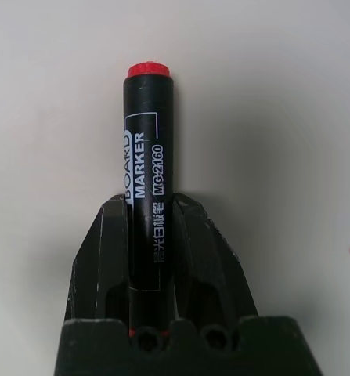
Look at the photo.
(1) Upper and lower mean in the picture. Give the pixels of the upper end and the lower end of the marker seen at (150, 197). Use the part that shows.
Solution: (145, 62) and (155, 335)
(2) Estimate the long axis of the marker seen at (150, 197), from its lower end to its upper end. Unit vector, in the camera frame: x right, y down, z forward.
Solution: x=-0.04, y=-1.00, z=0.02
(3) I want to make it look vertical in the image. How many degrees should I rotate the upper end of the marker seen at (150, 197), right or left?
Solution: turn it 2 degrees right
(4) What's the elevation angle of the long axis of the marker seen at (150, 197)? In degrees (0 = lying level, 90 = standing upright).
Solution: 1 degree
